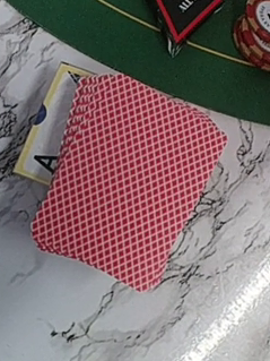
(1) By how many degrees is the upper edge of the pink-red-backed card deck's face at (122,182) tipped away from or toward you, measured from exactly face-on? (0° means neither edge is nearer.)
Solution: 6° away from me
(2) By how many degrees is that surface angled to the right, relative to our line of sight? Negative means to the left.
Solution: 5
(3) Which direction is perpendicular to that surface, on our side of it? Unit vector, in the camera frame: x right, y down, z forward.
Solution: [0.12, -0.10, -0.99]
